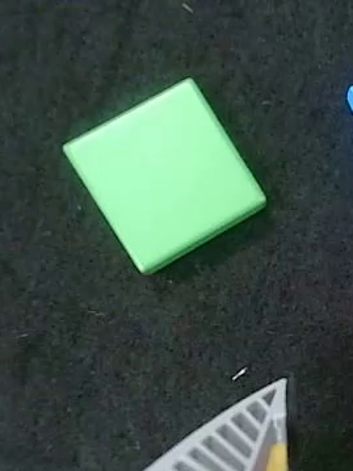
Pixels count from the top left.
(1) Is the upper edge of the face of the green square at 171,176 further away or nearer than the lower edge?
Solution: further away
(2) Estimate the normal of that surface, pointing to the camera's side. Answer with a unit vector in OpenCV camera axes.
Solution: [-0.12, -0.17, -0.98]
